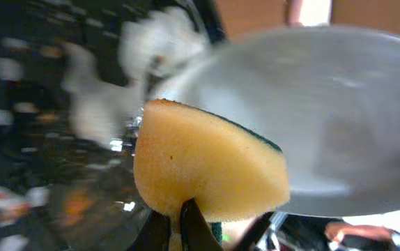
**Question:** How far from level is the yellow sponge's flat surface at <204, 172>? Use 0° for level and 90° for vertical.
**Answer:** 42 deg

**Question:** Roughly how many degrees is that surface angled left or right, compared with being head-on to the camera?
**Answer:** Right by 10 deg

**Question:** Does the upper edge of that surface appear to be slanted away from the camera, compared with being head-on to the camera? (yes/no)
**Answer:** No

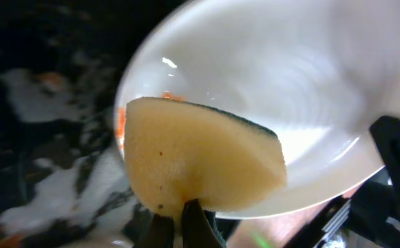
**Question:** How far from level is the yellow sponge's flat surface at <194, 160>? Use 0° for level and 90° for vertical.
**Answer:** 35 deg

